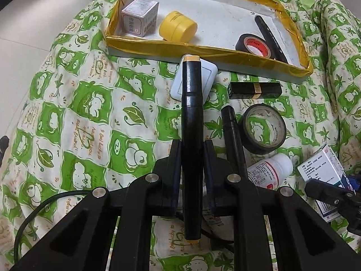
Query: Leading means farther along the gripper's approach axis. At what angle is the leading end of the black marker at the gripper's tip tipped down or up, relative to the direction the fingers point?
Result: 63 degrees up
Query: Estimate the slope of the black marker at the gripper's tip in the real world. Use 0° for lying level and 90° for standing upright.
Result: 16 degrees
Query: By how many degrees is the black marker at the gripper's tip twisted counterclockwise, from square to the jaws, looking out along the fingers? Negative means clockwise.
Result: 1
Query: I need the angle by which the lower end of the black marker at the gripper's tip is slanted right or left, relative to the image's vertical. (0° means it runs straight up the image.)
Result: 1 degree right
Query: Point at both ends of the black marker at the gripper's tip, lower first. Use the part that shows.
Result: [193, 241] and [191, 55]
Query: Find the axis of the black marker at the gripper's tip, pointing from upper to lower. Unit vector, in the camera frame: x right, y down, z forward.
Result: (0.00, 1.00, 0.01)
